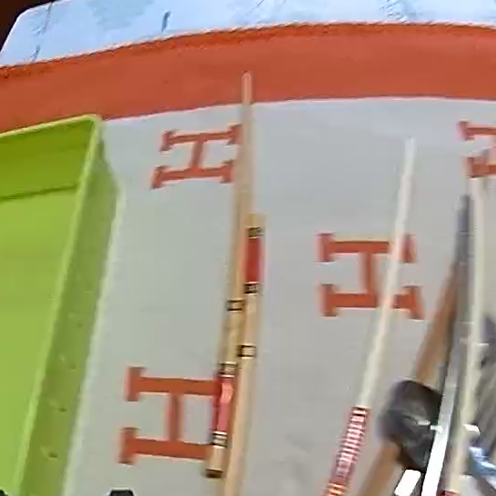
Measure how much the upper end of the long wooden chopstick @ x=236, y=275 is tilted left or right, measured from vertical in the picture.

Right by 5°

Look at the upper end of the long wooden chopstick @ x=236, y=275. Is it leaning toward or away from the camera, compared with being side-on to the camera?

Away

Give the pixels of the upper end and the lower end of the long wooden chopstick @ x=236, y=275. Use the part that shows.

x=245, y=73 and x=211, y=477

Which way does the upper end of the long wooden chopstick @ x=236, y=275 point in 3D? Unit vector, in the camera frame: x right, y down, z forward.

(0.06, -0.82, 0.57)

